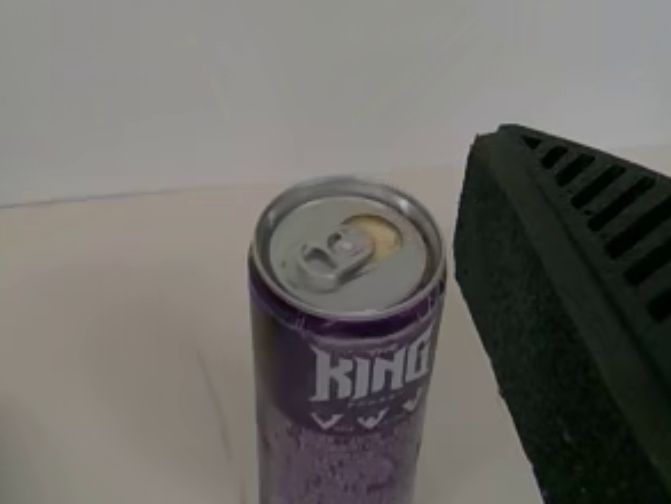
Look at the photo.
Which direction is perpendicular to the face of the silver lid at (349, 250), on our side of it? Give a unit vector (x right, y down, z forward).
(0.01, -0.65, -0.76)
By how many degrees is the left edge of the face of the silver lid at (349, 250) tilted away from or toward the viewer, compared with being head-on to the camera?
2 degrees toward the viewer
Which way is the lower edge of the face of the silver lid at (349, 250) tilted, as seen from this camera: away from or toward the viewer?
Toward the viewer
